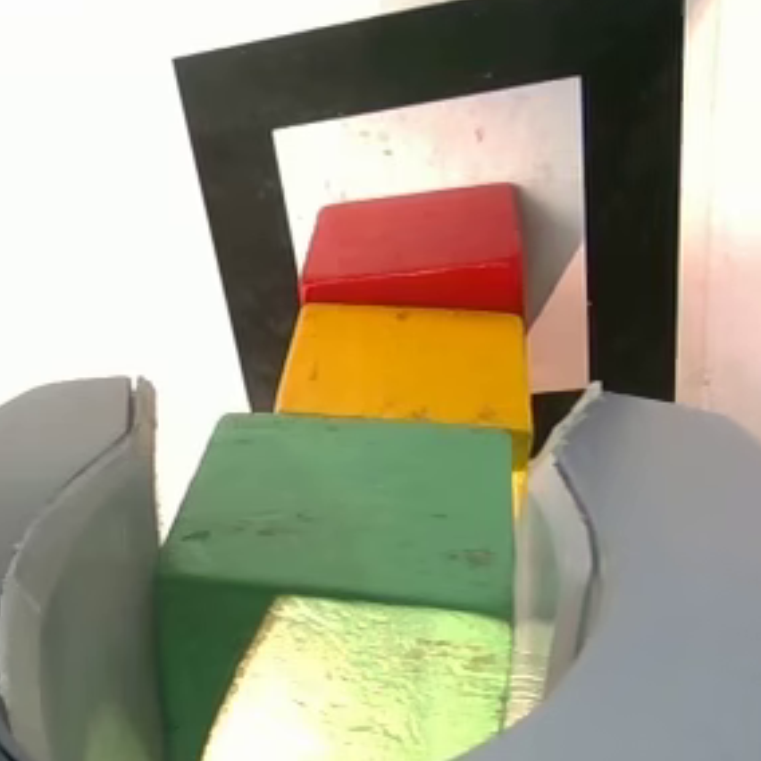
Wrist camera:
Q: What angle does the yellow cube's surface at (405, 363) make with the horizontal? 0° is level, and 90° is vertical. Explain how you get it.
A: Normal (right, down, forward): [-0.04, -0.83, -0.56]
Up: [-0.05, 0.48, -0.87]
Result: 85°
